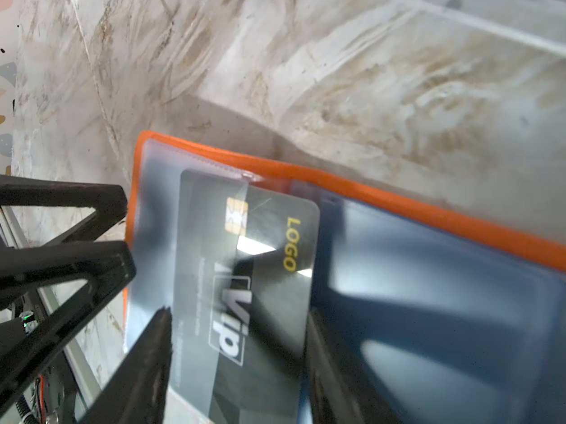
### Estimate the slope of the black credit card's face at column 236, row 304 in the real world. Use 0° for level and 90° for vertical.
12 degrees.

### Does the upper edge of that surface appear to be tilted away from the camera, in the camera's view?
No.

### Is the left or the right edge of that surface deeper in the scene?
The left edge.

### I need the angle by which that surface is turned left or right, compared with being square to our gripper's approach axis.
Left by 35 degrees.

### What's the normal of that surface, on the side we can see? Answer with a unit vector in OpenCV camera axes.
[-0.41, 0.20, -0.89]

